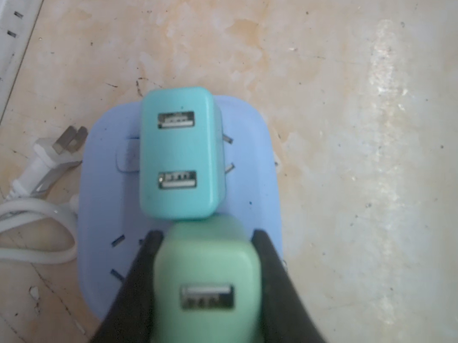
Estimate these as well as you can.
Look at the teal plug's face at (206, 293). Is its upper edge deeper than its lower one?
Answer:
no
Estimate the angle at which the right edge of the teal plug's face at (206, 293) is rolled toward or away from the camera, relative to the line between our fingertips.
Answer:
toward by 2°
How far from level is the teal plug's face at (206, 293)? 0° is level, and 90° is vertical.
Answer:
9°
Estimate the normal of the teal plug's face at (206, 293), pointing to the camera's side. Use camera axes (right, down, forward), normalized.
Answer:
[0.05, 0.08, -1.00]
